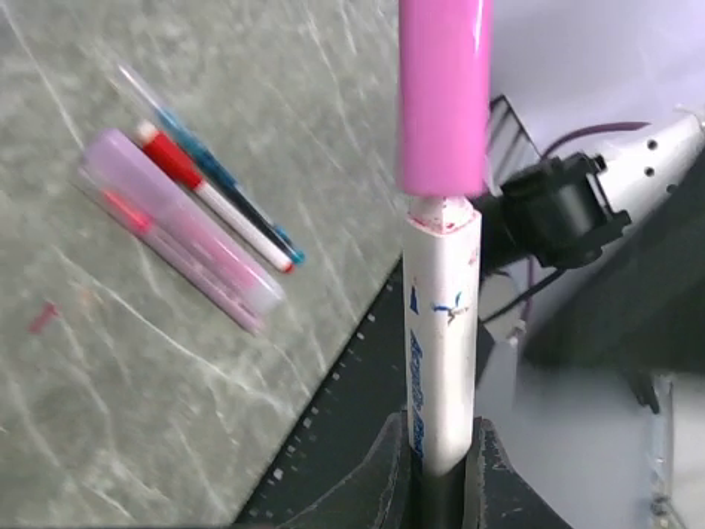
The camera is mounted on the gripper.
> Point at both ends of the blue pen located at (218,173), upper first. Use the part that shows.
(118,66) and (300,263)
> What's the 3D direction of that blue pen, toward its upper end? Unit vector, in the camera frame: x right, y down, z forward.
x=-0.64, y=-0.74, z=-0.20
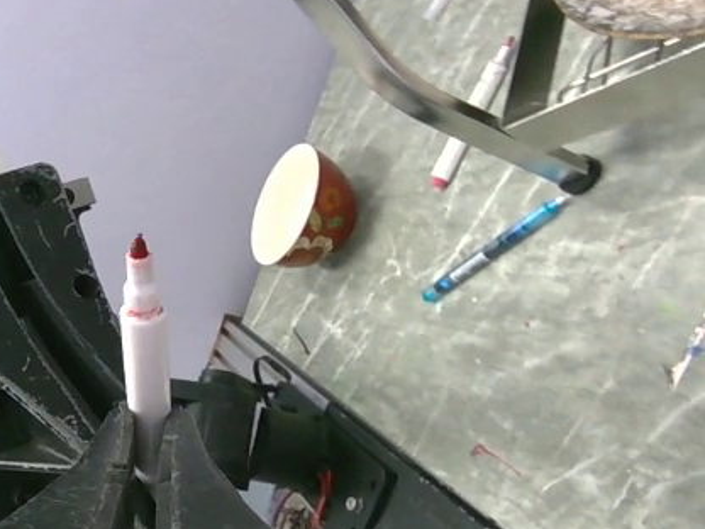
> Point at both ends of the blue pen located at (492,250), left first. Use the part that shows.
(423,298) and (568,197)
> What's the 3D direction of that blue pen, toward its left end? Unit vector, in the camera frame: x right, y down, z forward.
x=-0.60, y=0.52, z=0.60
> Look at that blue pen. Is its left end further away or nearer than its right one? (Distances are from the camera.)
further away
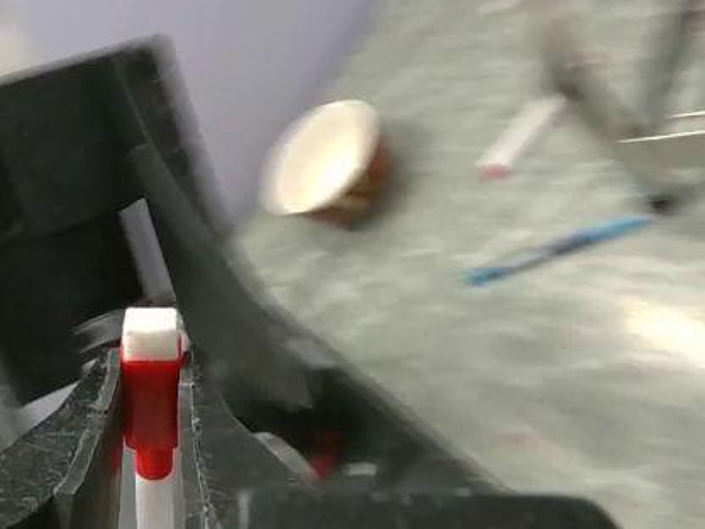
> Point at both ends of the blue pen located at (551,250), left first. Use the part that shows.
(464,281) and (650,215)
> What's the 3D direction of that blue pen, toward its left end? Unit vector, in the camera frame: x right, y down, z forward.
x=-0.77, y=0.34, z=0.54
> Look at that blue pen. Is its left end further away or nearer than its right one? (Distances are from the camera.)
further away
